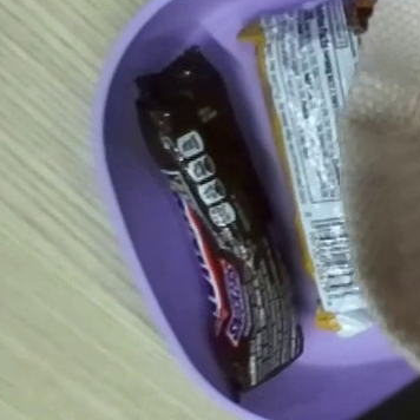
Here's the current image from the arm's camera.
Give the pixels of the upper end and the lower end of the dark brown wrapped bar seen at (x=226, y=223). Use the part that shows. (x=169, y=55) and (x=280, y=384)
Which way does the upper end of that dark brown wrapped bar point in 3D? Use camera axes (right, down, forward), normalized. (-0.29, -0.89, -0.36)
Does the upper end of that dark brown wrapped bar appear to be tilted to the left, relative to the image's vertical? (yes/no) yes
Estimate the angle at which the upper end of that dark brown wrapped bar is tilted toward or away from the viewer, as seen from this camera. toward the viewer by 23 degrees
